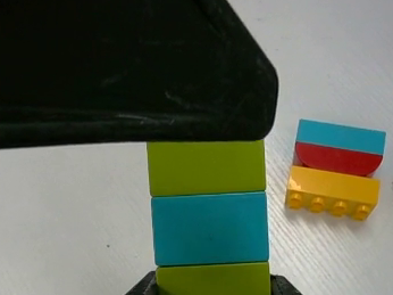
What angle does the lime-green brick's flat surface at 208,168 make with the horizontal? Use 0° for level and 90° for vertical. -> 25°
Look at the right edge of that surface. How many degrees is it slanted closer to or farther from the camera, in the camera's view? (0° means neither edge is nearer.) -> closer to the camera by 4°
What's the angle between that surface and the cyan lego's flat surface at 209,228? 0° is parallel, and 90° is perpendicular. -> 1°
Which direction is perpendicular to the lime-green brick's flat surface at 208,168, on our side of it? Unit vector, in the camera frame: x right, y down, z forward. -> (-0.10, -0.02, -1.00)
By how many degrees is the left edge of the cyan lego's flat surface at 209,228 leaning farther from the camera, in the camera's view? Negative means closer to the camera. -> 5
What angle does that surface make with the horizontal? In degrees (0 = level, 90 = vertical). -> 26°
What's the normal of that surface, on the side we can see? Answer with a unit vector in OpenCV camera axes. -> (-0.11, -0.01, -0.99)
